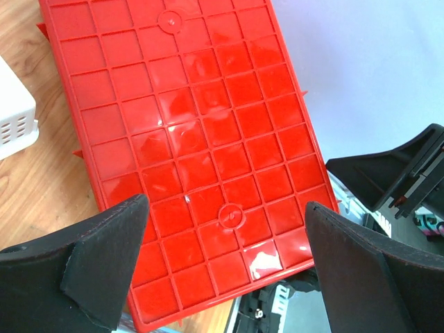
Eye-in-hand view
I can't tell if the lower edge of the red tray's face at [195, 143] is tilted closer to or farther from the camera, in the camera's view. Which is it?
closer
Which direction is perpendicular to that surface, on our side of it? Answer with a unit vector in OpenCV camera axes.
x=0.18, y=-0.10, z=-0.98
